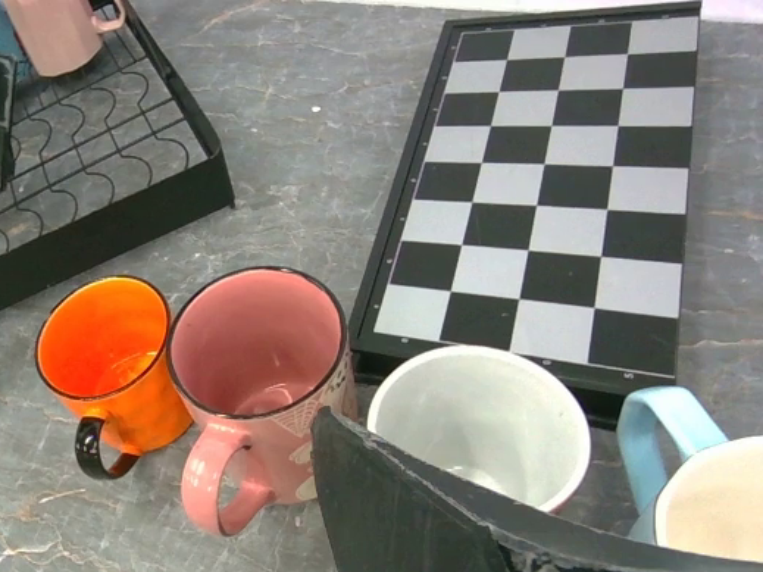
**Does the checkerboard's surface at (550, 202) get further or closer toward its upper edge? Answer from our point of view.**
further

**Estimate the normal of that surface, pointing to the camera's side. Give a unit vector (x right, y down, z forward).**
x=-0.04, y=-0.62, z=-0.79

